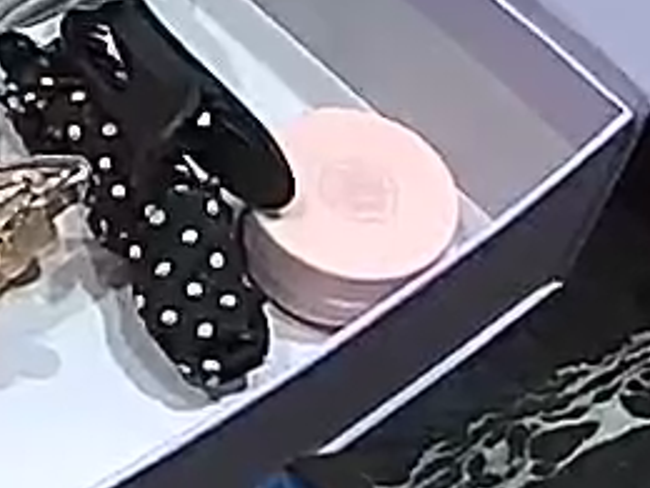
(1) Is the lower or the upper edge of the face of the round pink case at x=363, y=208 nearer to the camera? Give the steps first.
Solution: Normal (right, down, forward): (0.21, -0.61, -0.76)
Result: the lower edge
